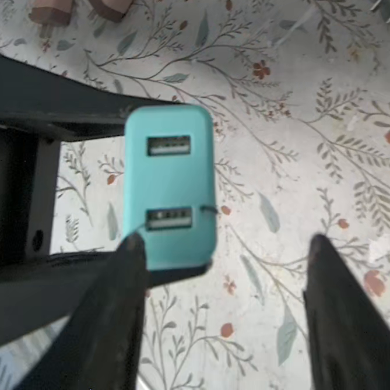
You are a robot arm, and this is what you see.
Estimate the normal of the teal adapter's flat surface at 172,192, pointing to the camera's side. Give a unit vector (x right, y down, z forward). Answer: [0.02, 0.01, -1.00]
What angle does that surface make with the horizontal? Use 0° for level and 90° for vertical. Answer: 38°
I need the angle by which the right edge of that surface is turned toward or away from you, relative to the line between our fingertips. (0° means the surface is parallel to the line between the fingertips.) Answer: away by 5°
